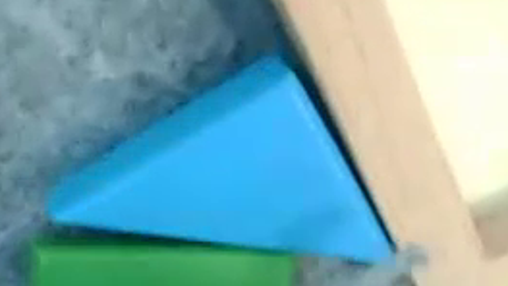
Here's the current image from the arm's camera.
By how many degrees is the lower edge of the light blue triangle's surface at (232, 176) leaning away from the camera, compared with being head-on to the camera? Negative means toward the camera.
31
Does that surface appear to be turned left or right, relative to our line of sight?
right
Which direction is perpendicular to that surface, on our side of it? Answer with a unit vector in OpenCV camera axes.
x=0.22, y=0.47, z=-0.85
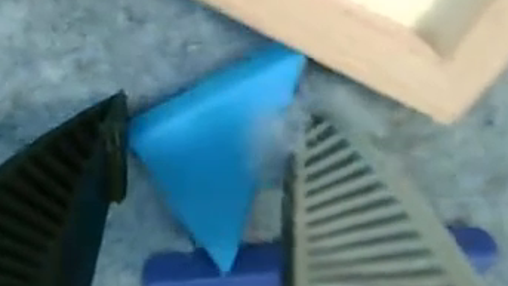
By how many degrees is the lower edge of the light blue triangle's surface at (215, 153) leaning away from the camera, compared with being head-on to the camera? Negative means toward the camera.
36
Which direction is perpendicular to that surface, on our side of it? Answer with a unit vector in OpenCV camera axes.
x=0.08, y=0.58, z=-0.81
